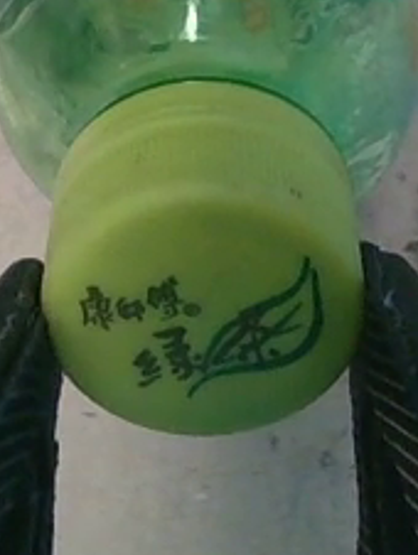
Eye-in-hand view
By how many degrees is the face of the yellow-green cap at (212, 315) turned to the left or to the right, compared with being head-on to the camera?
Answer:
right by 3 degrees
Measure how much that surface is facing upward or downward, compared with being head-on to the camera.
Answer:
down by 40 degrees
